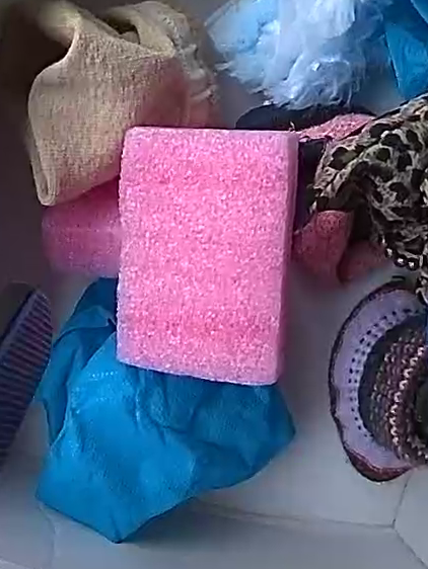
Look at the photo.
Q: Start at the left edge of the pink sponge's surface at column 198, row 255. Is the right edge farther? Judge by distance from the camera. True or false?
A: false
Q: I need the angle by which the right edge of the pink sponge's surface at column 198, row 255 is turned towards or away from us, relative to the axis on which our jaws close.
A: towards by 12°
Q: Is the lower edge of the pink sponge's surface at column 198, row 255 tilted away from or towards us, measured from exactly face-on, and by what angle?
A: away by 11°
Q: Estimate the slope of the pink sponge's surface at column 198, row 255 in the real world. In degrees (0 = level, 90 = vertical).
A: 19°
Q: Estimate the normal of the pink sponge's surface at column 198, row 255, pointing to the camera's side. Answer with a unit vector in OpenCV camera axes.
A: [-0.22, 0.24, -0.95]
